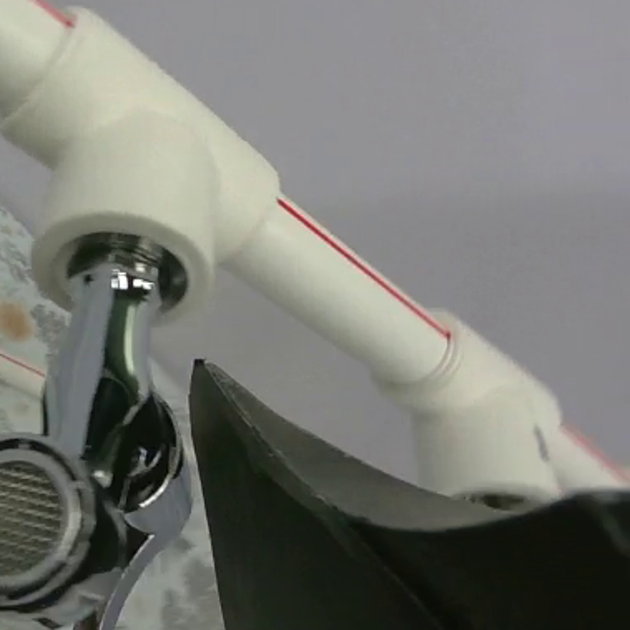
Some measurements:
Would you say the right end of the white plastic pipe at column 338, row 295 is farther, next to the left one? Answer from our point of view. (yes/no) Yes
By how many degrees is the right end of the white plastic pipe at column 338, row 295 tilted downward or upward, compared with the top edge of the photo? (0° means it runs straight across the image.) Downward by 40°
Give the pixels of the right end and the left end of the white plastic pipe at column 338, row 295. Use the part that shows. column 431, row 372 and column 253, row 223
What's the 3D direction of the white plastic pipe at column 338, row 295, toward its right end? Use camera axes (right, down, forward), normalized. x=0.57, y=0.47, z=0.67
